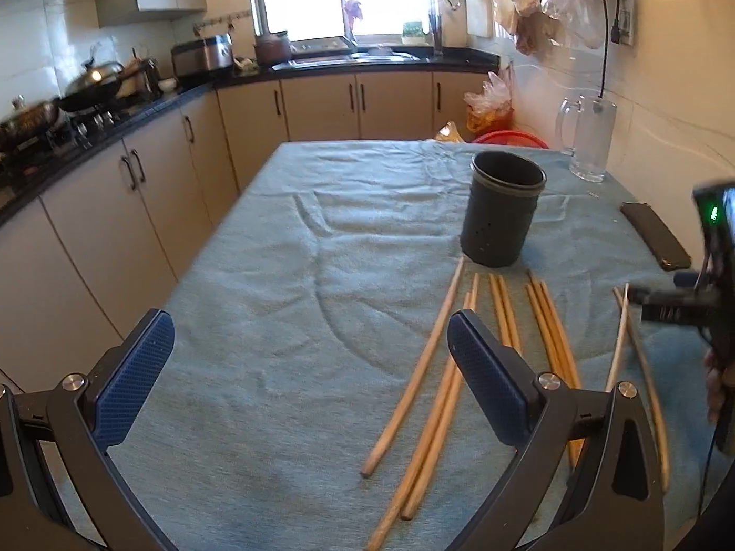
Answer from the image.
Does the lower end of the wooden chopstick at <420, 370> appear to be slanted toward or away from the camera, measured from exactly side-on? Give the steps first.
Ends: lower <363, 476>; upper <463, 256>
Axis, upper to lower (right, down, forward): x=-0.42, y=0.60, z=-0.68
Result: toward

